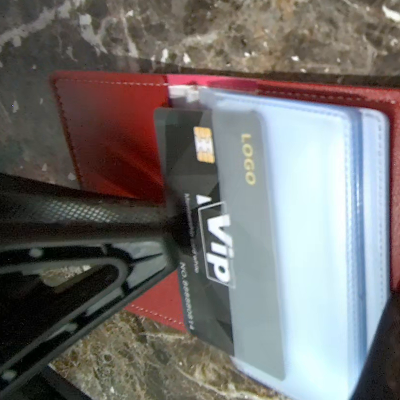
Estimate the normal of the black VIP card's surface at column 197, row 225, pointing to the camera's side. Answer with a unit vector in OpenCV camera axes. x=-0.80, y=0.31, z=-0.51
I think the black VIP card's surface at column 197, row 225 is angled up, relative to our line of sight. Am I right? No.
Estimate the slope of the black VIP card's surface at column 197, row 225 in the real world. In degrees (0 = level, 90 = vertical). 1°.
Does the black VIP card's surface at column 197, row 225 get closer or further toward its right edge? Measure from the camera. Closer.
